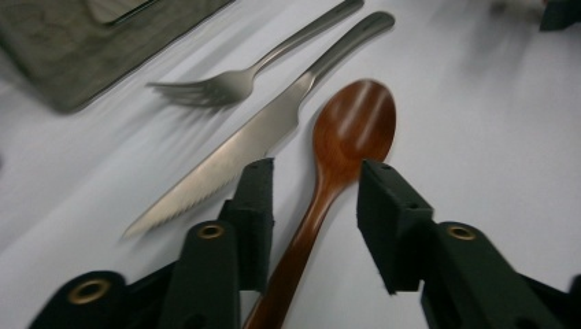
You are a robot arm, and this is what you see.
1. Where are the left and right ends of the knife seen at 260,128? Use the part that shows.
135,247 and 386,8
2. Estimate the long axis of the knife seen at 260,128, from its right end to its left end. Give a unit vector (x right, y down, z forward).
x=-0.58, y=0.66, z=-0.48
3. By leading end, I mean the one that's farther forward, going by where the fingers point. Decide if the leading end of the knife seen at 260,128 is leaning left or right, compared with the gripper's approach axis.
Right
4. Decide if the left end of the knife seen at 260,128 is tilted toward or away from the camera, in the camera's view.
Toward
